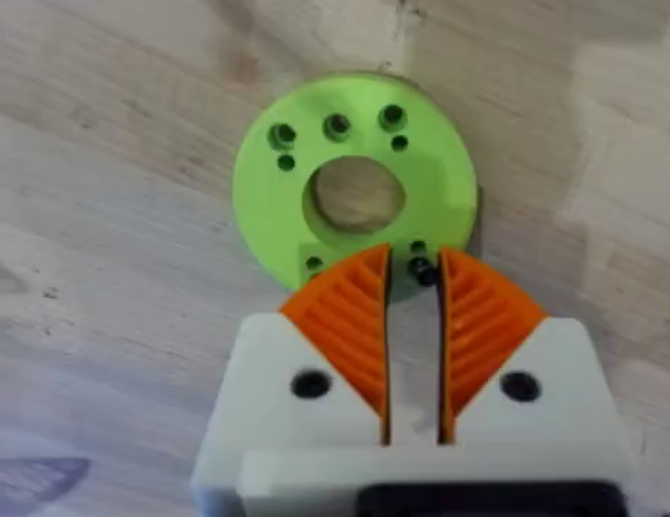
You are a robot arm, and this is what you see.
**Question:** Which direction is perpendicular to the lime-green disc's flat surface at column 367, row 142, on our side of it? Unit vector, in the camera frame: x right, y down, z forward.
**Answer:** (-0.10, 0.43, -0.90)

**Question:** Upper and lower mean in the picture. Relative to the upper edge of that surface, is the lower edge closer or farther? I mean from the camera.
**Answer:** farther

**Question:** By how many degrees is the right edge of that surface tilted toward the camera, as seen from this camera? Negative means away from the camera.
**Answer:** 2

